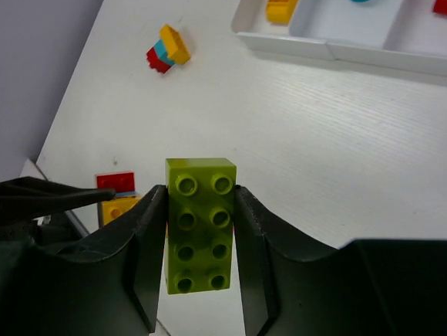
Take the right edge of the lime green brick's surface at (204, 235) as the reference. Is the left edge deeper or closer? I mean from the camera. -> Closer.
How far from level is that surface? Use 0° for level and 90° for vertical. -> 51 deg.
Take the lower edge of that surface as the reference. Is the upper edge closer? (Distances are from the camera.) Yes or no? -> Yes.
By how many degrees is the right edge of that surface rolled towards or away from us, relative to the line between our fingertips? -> 9 deg away from us.
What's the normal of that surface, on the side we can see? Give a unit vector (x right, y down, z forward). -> [0.21, 0.28, -0.94]
